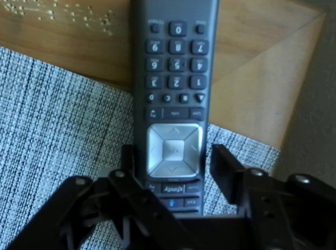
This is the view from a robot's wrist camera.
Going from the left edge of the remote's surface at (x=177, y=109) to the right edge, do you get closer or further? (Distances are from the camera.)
further

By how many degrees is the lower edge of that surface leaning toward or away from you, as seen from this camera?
5° away

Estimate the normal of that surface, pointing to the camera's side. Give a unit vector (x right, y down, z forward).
[0.19, 0.15, -0.97]

